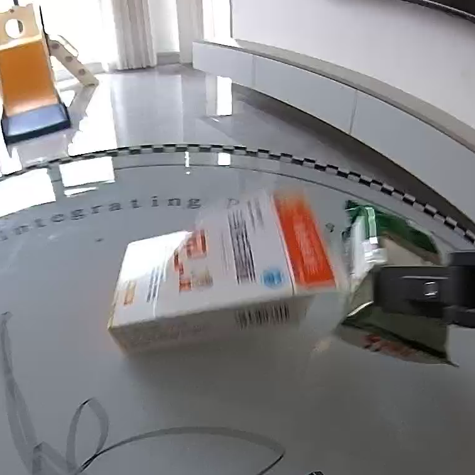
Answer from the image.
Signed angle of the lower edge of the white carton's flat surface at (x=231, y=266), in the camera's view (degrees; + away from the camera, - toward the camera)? -41
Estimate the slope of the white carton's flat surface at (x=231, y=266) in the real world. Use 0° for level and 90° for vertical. 21 deg
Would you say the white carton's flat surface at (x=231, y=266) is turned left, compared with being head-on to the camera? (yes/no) yes
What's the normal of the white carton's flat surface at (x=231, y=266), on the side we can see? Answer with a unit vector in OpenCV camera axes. (-0.22, -0.68, -0.69)
